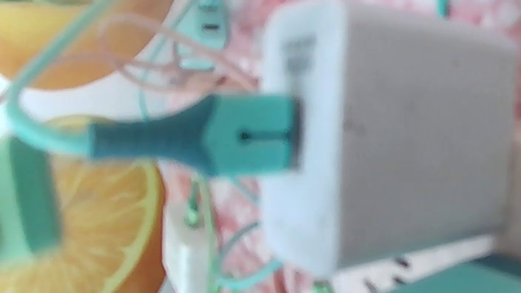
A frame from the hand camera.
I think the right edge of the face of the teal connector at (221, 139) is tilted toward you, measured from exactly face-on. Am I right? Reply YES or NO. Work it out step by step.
Normal (right, down, forward): x=0.43, y=0.03, z=-0.90
Result: NO
